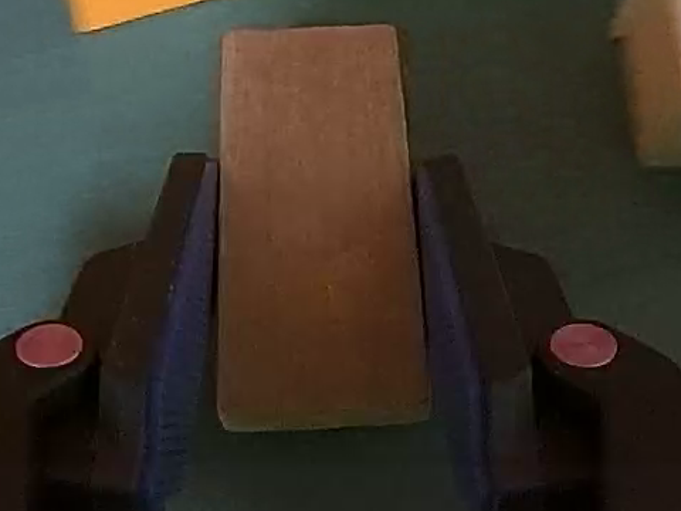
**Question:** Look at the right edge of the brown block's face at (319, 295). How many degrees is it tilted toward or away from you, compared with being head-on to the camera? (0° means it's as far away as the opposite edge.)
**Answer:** Away by 2 degrees.

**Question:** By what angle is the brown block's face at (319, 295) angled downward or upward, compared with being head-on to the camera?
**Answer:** Up by 13 degrees.

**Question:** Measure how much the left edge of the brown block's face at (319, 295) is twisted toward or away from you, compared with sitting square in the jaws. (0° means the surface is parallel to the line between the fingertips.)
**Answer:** Toward by 1 degree.

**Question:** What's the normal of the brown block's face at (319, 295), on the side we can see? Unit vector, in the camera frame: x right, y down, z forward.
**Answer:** (0.06, -0.26, -0.96)

